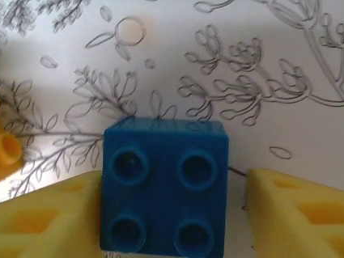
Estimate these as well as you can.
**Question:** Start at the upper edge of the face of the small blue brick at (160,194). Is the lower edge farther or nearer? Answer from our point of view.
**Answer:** Farther

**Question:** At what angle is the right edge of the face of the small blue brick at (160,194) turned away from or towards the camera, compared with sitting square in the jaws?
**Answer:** 4 deg towards

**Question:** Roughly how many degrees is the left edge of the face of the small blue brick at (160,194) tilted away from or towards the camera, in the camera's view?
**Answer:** 7 deg away

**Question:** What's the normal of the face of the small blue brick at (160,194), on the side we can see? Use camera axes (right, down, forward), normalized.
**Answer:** x=-0.08, y=0.24, z=-0.97

